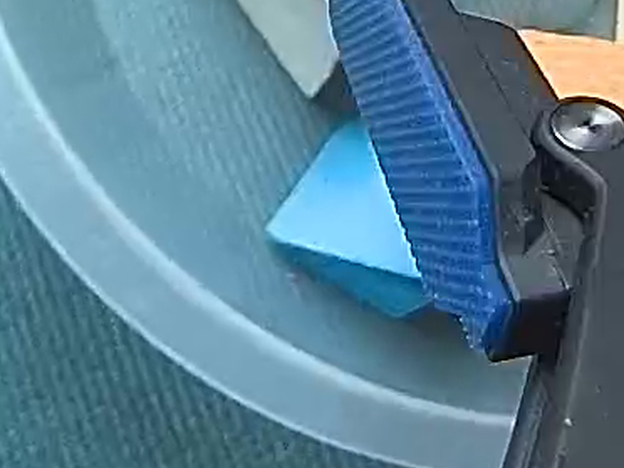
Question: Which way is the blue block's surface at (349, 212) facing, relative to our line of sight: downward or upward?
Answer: Up.

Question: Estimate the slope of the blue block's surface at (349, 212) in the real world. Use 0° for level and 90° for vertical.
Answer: 42°.

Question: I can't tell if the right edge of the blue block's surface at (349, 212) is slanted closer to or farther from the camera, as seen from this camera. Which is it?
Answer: Closer.

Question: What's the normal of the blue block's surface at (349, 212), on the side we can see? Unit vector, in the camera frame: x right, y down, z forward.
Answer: [-0.32, -0.59, -0.74]

